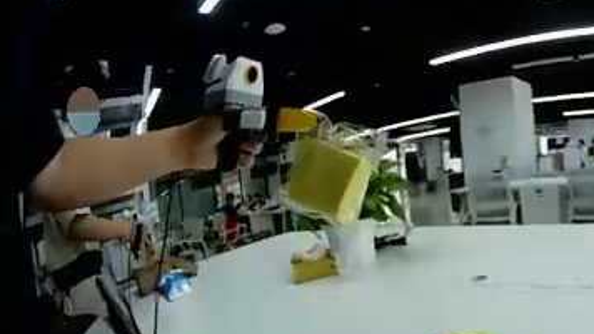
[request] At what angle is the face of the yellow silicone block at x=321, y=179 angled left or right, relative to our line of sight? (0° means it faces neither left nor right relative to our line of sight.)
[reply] Left by 35 deg.
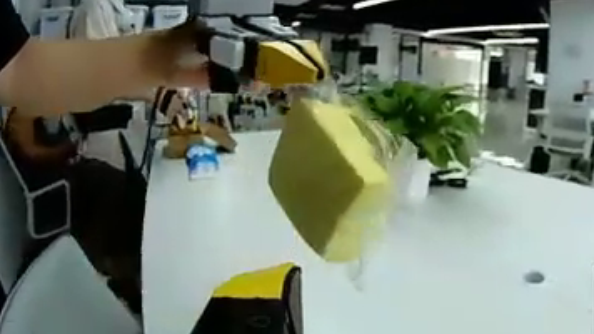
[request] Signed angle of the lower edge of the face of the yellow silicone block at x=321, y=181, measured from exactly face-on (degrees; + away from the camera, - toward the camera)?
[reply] 0
